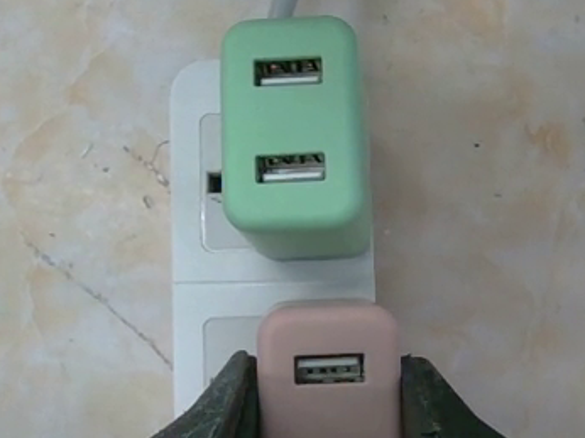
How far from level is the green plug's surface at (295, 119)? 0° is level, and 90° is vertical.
4°
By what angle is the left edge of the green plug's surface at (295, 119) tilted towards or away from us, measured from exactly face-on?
away from us by 6°
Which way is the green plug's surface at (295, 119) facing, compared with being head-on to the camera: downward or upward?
upward
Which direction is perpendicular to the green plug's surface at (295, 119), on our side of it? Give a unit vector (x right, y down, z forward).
x=-0.10, y=-0.16, z=-0.98
